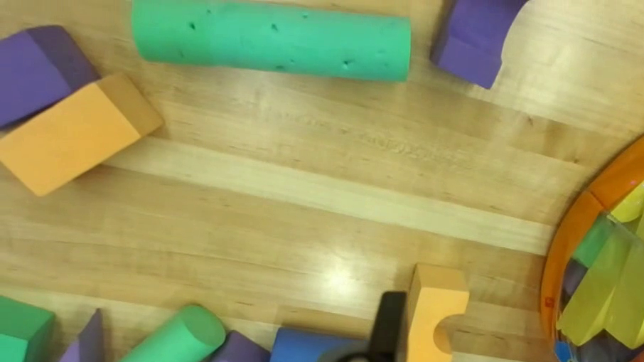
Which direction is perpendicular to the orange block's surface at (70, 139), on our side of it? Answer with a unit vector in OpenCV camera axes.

(-0.07, 0.31, -0.95)

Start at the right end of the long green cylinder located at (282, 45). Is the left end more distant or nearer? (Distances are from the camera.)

more distant

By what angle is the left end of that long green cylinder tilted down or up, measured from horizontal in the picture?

2° up

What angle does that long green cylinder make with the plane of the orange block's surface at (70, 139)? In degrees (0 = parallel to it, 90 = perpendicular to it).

6°

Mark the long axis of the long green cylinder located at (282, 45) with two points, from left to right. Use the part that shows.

(134, 40) and (410, 49)

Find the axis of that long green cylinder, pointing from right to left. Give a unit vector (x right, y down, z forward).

(-0.98, 0.00, 0.18)

